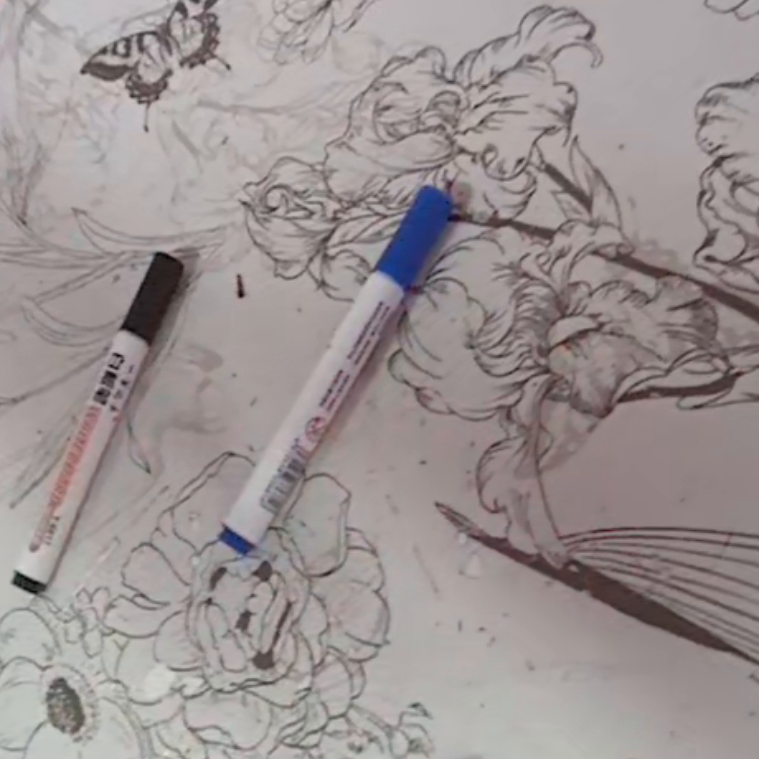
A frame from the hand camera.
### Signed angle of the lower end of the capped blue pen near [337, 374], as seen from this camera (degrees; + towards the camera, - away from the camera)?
7

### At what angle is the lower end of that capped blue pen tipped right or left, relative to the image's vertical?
30° left

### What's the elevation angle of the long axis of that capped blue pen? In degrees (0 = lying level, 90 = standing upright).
0°

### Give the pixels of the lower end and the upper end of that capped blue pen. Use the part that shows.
[229, 557] and [447, 187]

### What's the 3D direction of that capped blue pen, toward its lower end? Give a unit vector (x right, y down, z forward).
(-0.52, 0.84, -0.13)

